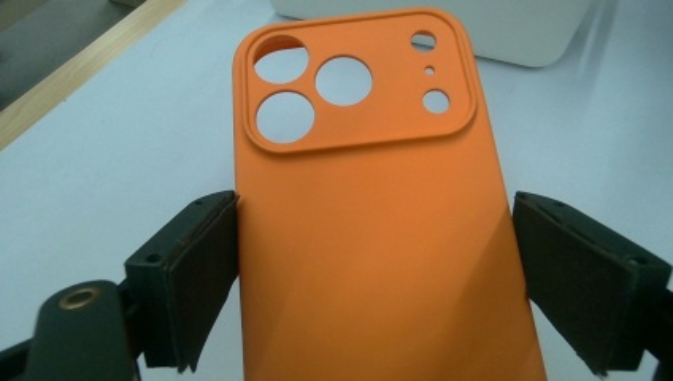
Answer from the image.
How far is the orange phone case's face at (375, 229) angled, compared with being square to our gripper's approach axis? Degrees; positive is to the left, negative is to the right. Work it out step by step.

Normal (right, down, forward): (-0.04, -0.21, -0.98)
Fingers: (0.00, -0.30, 0.95)
Result: 2

